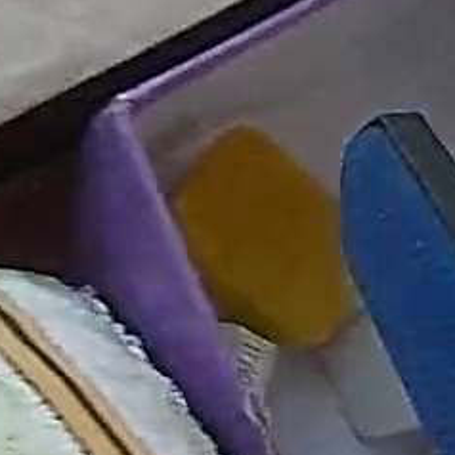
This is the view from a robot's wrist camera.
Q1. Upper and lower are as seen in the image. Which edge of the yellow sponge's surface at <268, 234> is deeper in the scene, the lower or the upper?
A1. the upper edge

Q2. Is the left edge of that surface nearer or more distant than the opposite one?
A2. nearer

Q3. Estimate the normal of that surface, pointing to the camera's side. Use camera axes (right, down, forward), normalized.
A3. (0.50, -0.21, -0.84)

